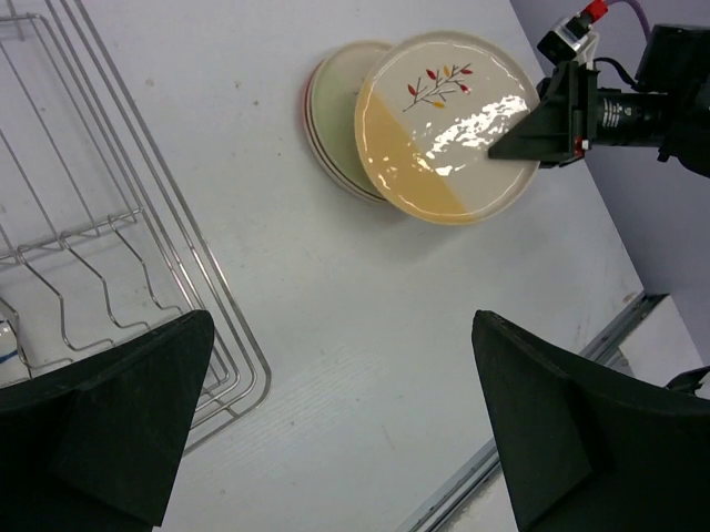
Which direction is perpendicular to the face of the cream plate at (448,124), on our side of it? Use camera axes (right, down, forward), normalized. [0.12, 0.02, -0.99]
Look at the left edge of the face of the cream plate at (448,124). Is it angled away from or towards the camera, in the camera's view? towards the camera
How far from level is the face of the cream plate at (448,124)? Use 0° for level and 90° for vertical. 24°
